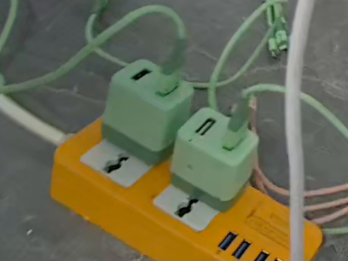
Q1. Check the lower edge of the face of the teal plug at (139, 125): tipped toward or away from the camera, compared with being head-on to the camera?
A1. Away

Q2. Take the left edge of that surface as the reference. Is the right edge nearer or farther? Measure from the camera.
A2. Nearer

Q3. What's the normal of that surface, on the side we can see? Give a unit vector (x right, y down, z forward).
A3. (-0.62, 0.49, -0.61)

